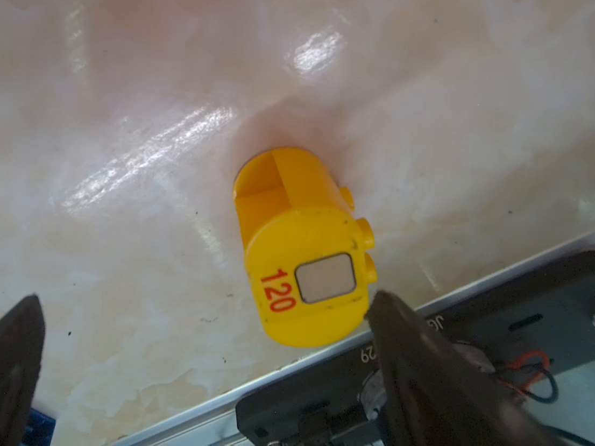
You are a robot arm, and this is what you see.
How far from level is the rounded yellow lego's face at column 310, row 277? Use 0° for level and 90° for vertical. 3 degrees
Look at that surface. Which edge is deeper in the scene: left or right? Right
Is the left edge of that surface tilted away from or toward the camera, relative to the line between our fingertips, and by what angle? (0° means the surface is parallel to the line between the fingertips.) Toward by 2 degrees
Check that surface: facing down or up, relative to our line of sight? Down
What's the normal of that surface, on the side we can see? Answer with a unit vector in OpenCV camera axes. [0.25, 0.63, -0.73]
